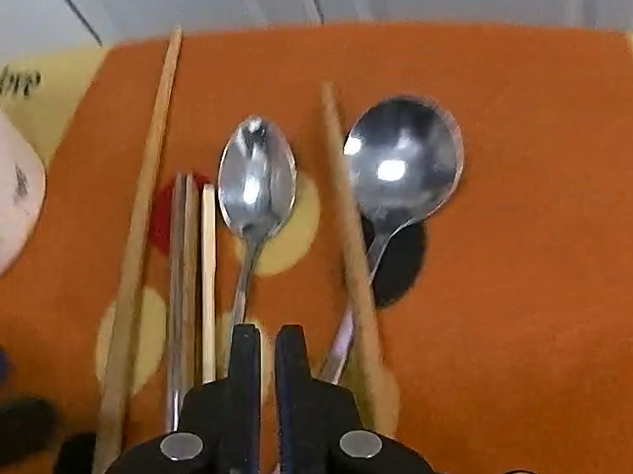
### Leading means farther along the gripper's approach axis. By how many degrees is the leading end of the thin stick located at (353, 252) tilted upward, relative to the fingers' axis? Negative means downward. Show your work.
Ends: upper (322, 83); lower (378, 423)
Axis, lower to upper (right, down, forward): x=-0.12, y=-0.89, z=0.44
Fingers: x=-0.11, y=-0.31, z=0.95
Result: 45

